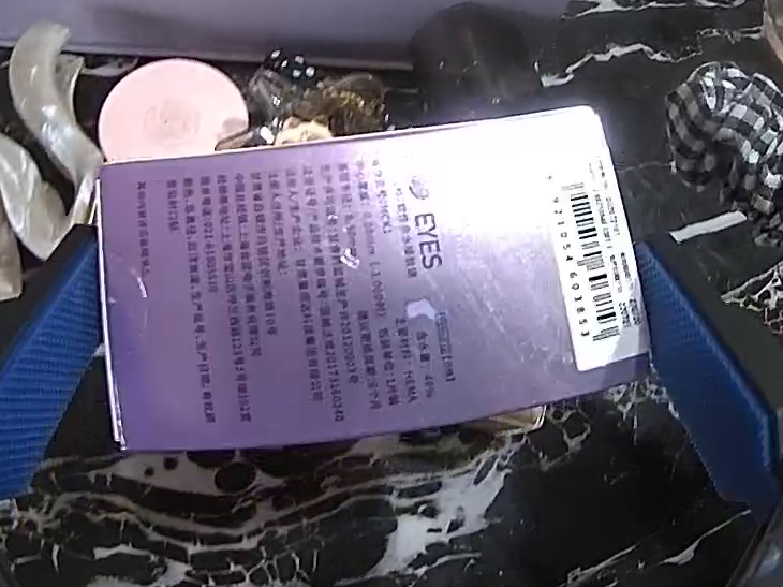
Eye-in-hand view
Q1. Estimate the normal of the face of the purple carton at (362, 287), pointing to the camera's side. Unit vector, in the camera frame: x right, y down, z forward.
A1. (0.08, -0.07, -0.99)

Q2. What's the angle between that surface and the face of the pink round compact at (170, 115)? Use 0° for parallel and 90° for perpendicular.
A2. 12°

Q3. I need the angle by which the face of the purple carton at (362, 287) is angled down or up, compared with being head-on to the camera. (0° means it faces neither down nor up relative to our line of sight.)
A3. 4° up

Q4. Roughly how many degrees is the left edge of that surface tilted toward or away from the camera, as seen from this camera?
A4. 2° toward

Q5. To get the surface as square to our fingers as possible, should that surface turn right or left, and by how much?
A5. turn it 2° left

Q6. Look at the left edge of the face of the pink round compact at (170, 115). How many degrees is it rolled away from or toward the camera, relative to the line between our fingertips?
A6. 7° toward

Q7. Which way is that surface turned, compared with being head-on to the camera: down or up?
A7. up

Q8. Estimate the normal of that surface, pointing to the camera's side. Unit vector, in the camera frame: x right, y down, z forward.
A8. (0.16, -0.26, -0.95)

